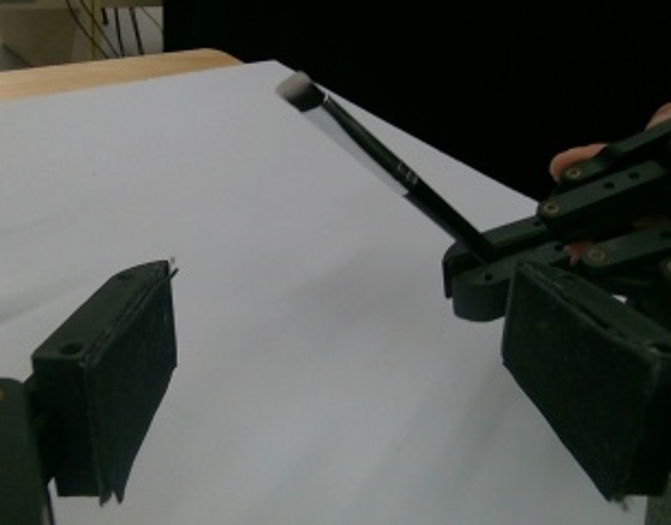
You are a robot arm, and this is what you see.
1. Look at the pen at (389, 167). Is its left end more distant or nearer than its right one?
Nearer
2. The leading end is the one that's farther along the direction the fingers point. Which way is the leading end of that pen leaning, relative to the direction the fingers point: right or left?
Right
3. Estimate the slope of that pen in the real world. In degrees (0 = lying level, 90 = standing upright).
29°
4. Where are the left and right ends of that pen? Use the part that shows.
(284, 78) and (495, 258)
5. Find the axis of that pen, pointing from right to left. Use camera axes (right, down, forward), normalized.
x=-0.66, y=-0.40, z=-0.63
